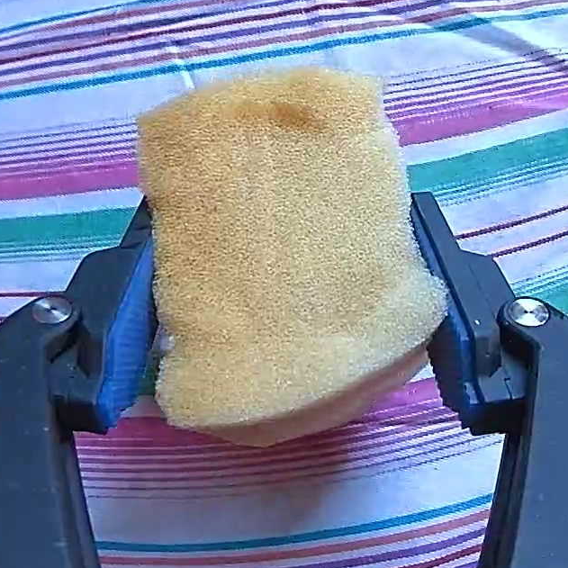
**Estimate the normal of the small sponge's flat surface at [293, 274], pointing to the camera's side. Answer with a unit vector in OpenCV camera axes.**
(-0.06, -0.30, -0.95)

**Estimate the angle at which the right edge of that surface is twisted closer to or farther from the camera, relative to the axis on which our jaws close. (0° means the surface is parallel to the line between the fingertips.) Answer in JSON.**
{"direction": "closer", "degrees": 3}

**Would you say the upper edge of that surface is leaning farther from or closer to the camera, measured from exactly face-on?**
farther

